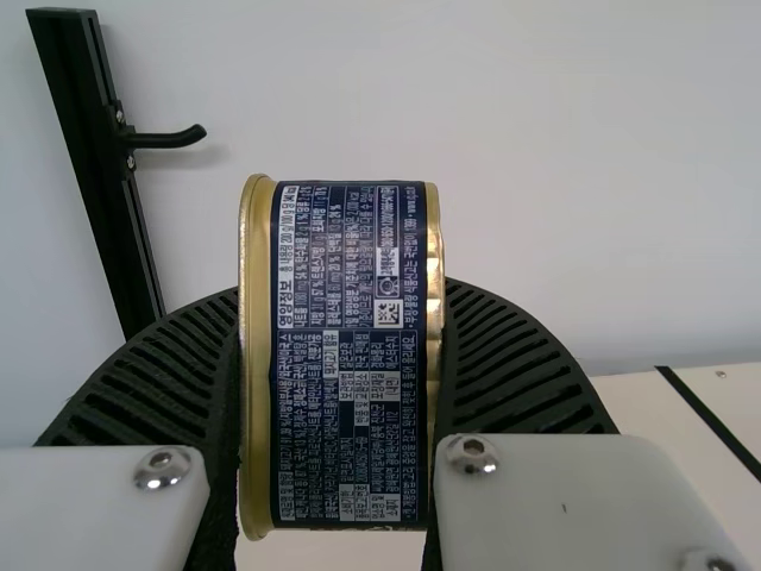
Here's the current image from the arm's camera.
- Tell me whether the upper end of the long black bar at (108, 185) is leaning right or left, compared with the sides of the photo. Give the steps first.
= Ends: upper (62, 8); lower (146, 334)
Result: left
